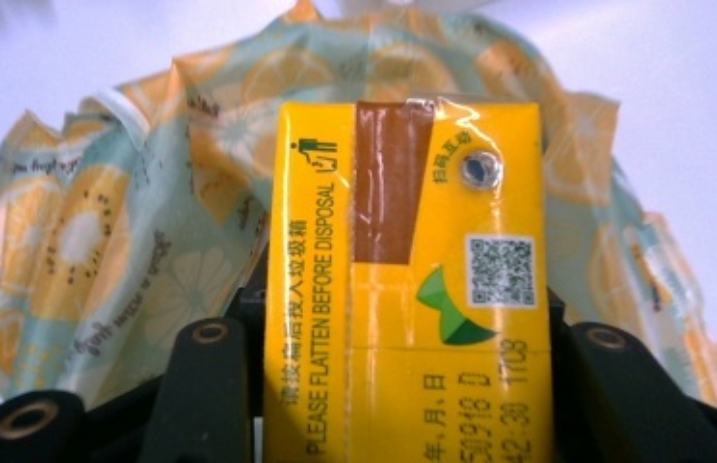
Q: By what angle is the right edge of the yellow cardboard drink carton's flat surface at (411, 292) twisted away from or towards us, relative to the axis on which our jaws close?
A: Towards by 4°
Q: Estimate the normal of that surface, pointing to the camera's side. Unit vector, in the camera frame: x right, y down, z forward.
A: [-0.02, -0.11, -0.99]
